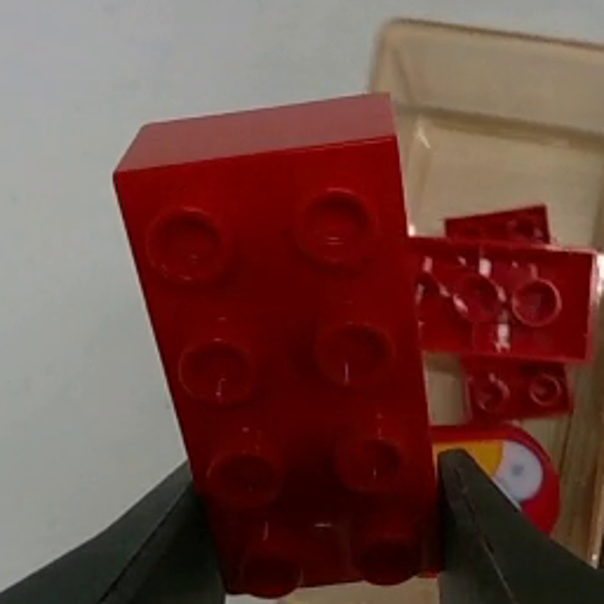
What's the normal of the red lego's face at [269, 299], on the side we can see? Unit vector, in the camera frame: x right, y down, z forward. (-0.03, 0.41, -0.91)
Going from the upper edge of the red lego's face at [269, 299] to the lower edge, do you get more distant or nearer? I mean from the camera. More distant
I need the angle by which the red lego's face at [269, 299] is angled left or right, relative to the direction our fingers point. Right by 2°
